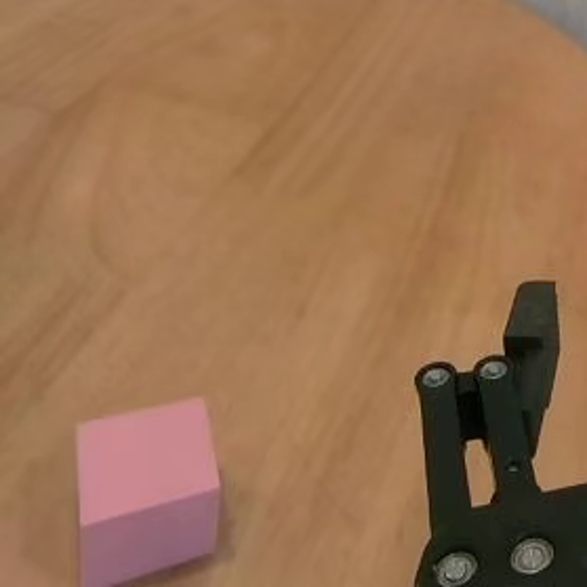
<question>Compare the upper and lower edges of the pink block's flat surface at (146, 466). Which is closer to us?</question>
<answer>Lower</answer>
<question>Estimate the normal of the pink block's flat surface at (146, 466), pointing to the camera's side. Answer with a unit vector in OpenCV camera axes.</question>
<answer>[0.07, -0.70, -0.71]</answer>
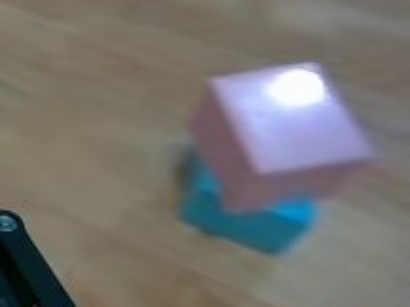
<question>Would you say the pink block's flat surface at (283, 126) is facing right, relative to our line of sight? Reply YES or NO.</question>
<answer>YES</answer>
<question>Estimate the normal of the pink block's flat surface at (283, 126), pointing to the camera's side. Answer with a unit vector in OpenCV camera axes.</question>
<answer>[0.25, -0.41, -0.88]</answer>
